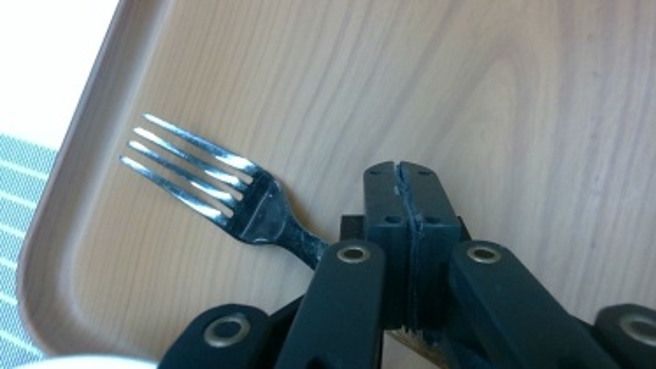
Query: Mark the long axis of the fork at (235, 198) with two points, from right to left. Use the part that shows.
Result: (323, 255) and (131, 130)
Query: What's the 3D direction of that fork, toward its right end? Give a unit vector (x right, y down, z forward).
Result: (0.78, 0.45, -0.44)
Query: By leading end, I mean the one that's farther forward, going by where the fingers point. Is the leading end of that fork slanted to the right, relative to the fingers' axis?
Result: No
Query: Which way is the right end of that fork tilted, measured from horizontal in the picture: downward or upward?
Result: Downward
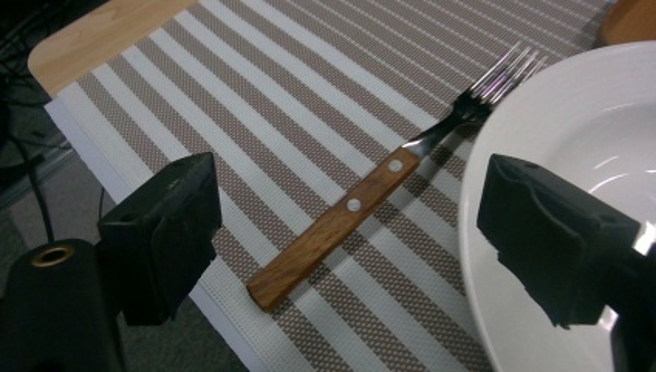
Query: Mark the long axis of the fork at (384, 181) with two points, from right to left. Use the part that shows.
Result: (534, 47) and (252, 298)
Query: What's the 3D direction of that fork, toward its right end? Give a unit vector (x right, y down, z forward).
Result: (0.74, -0.62, 0.28)
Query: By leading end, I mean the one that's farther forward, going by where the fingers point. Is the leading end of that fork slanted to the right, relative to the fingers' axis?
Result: Yes
